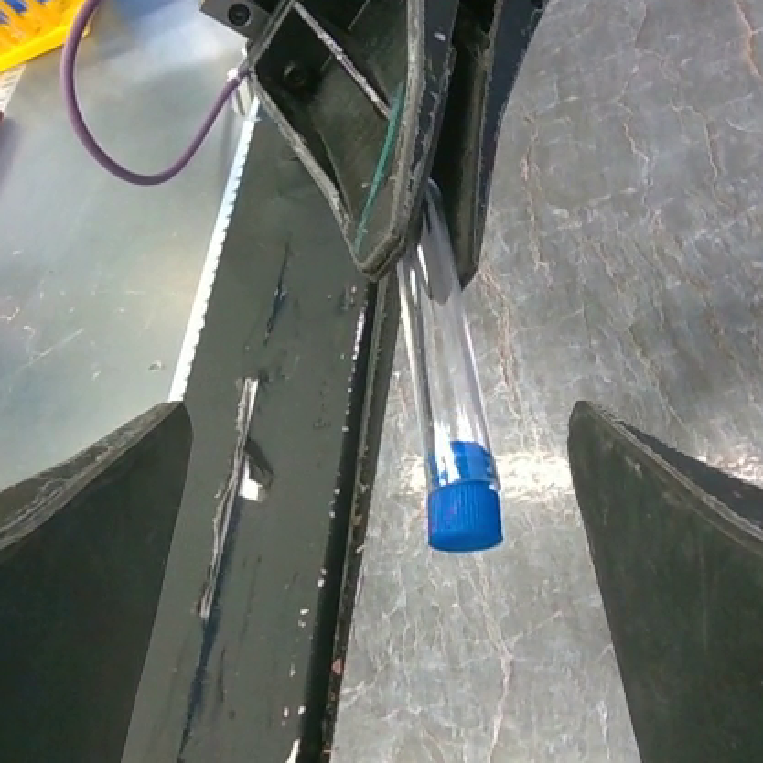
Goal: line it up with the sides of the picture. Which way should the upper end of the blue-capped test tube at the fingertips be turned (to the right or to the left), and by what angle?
Turn it 9 degrees right.
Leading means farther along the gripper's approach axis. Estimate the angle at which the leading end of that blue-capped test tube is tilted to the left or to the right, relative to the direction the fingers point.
5 degrees left.
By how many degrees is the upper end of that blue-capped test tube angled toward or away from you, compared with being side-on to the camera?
35 degrees away.
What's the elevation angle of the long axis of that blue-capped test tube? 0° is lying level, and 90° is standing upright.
4 degrees.
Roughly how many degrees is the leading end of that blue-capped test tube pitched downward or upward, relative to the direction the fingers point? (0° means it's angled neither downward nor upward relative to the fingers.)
3 degrees up.
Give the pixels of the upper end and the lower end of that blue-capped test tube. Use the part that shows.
<413, 186> and <471, 551>
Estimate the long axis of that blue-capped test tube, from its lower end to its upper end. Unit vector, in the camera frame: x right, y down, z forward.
[-0.08, -0.84, 0.54]
